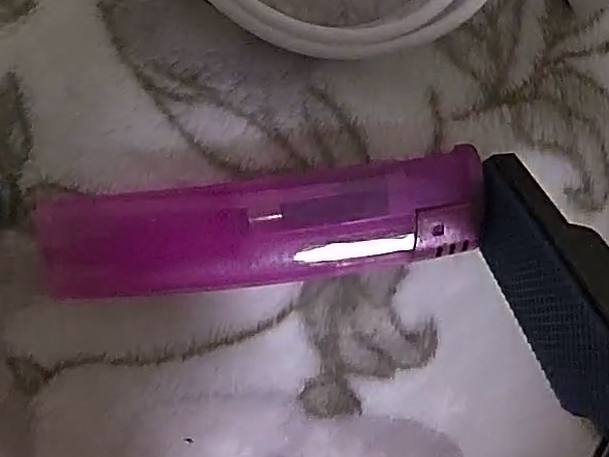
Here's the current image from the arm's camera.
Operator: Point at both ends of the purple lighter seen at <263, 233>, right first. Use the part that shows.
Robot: <486, 193> and <37, 252>
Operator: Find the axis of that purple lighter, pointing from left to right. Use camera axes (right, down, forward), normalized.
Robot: (0.99, -0.14, 0.07)
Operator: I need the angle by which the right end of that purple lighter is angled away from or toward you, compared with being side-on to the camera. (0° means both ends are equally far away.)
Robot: Away by 1°
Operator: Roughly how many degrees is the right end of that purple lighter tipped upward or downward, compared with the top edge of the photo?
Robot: Up by 7°
